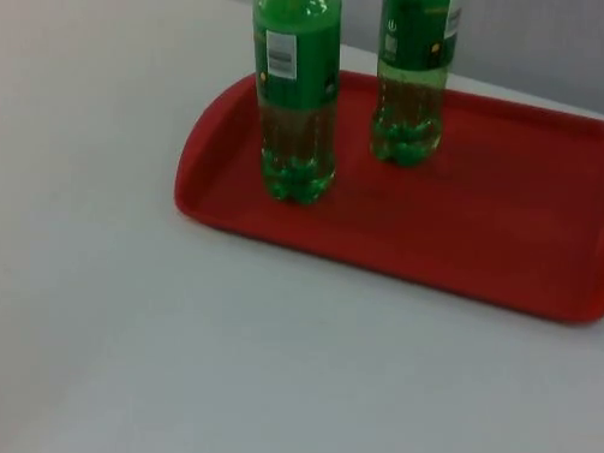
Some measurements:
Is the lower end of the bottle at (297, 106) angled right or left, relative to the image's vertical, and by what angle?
0°

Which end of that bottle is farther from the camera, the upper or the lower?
Lower

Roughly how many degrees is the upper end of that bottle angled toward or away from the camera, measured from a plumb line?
Toward by 2°

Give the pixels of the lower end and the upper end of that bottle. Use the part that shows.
(296, 203) and (297, 0)

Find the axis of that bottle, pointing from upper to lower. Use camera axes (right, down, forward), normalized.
(0.00, 0.73, 0.69)

